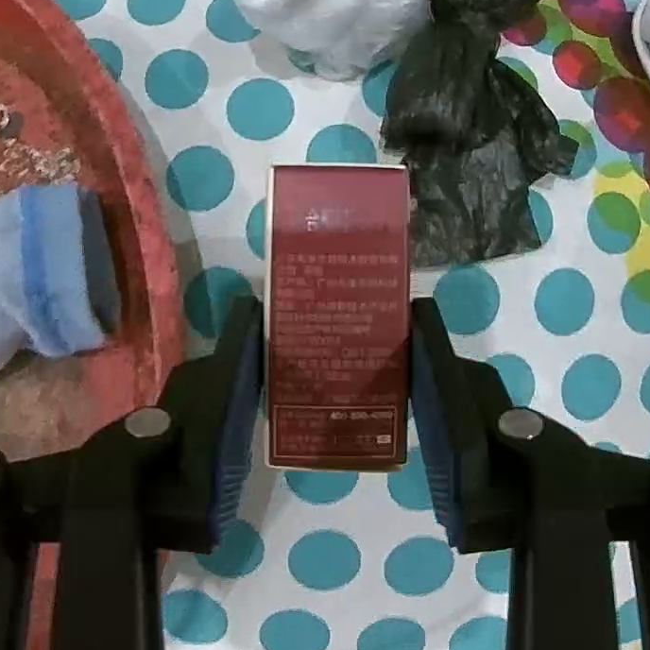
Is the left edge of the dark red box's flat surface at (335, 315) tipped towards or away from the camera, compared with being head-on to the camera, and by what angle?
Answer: towards the camera by 4 deg
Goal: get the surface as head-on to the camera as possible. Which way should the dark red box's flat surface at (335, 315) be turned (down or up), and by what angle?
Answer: turn it up by 2 deg
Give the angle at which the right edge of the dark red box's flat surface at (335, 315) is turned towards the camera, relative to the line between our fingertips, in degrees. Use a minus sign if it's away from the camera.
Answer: -3
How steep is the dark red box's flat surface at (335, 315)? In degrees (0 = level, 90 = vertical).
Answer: 4 deg
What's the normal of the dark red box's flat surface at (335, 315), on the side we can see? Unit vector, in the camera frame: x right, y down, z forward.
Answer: x=0.06, y=0.06, z=-1.00
